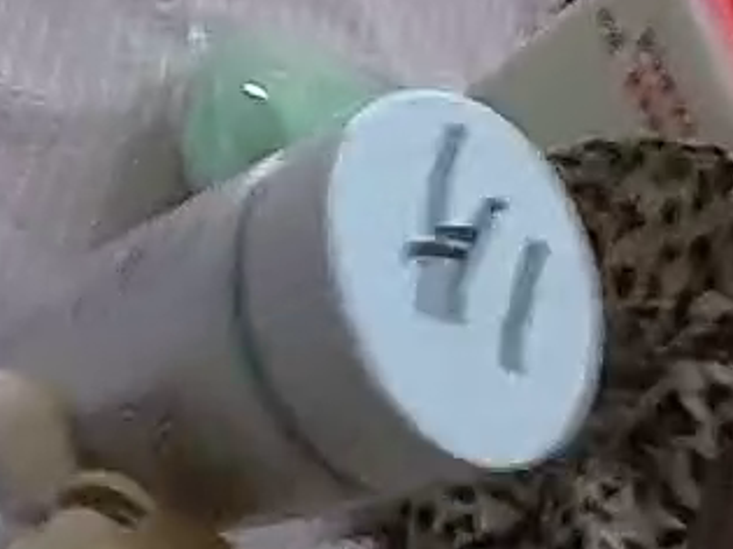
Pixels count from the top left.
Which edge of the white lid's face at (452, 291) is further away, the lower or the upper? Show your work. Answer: Normal (right, down, forward): x=0.65, y=-0.28, z=-0.71
Result: Upper.
